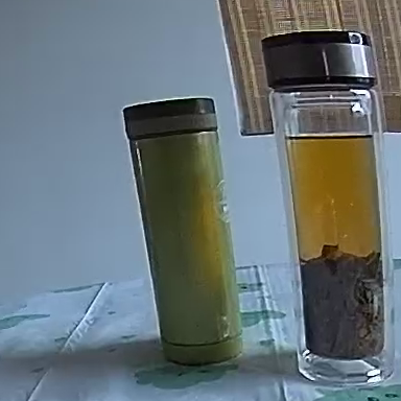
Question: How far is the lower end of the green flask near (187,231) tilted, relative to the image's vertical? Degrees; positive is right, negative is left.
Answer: 9

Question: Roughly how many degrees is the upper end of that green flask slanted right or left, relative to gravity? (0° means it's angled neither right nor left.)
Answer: 0°.

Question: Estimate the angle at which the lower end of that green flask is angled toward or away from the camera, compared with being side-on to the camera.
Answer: Away by 7°.

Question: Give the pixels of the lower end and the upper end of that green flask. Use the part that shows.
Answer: (206,365) and (164,99)

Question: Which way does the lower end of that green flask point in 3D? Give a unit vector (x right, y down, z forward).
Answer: (0.13, 0.99, 0.07)

